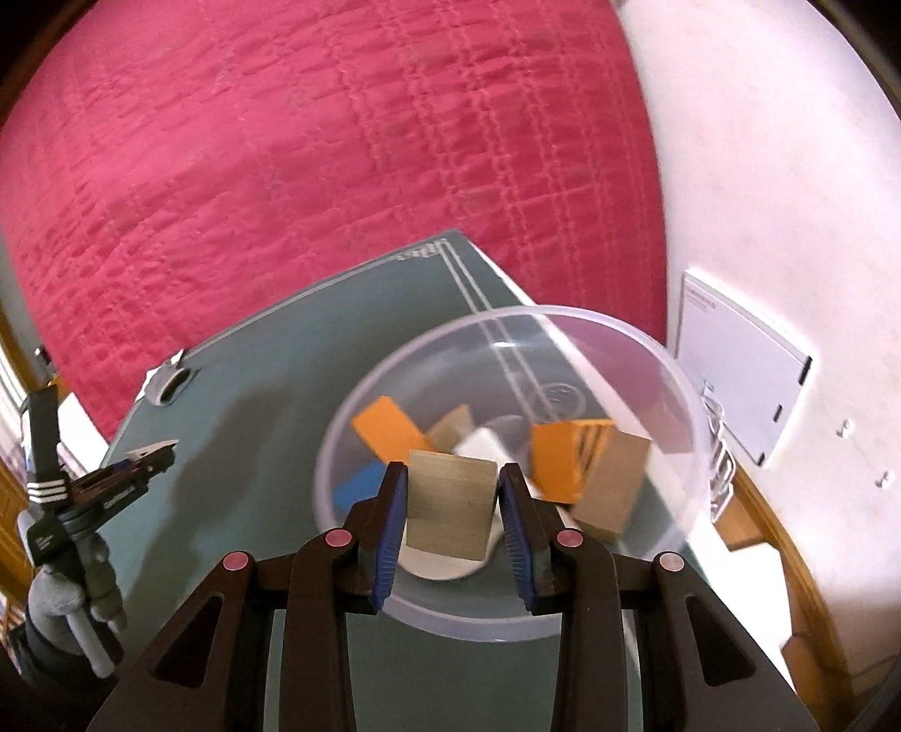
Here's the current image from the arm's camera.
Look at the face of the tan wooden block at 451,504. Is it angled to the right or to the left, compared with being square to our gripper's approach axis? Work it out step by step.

Normal (right, down, forward): x=-0.24, y=0.04, z=-0.97
Fingers: x=0.00, y=-0.21, z=0.98
Result: left

